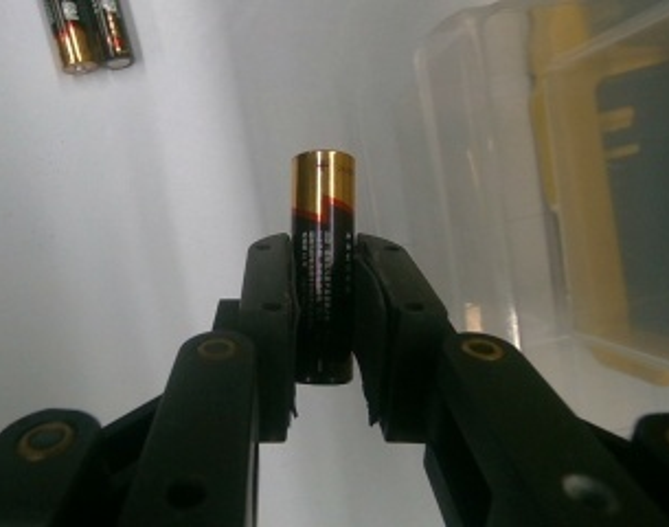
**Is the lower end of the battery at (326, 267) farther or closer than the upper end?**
farther

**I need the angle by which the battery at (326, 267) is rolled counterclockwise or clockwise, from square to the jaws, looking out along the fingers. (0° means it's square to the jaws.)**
counterclockwise by 1 degree

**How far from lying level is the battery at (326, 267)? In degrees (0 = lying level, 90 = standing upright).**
5 degrees

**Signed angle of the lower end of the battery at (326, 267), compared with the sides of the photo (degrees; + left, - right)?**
0

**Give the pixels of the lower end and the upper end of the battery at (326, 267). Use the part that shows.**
(325, 384) and (327, 150)

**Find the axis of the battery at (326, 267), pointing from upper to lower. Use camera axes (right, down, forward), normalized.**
[-0.01, 0.98, 0.19]

